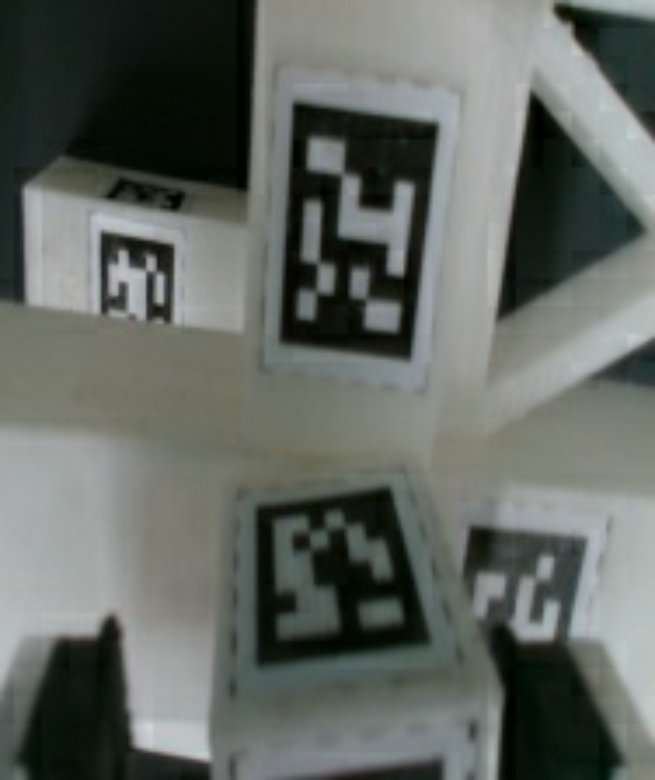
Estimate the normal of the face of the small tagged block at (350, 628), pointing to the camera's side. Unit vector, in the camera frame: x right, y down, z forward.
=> x=-0.03, y=-0.91, z=-0.42
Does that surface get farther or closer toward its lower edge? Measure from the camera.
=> Closer
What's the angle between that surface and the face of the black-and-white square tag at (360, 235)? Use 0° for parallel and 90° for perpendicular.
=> 89 deg
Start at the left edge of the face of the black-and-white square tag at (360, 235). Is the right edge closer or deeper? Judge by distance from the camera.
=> Deeper
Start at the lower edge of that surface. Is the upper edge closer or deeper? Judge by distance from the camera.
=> Closer
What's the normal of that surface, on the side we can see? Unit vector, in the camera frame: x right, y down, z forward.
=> x=0.11, y=0.40, z=-0.91
